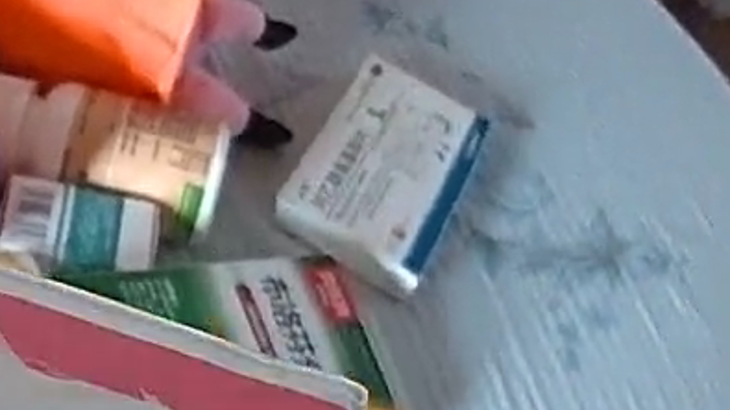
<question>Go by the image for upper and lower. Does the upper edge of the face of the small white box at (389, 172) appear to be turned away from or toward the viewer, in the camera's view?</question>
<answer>away from the viewer</answer>
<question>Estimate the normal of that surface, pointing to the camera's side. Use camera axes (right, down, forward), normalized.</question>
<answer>x=0.34, y=-0.65, z=-0.68</answer>
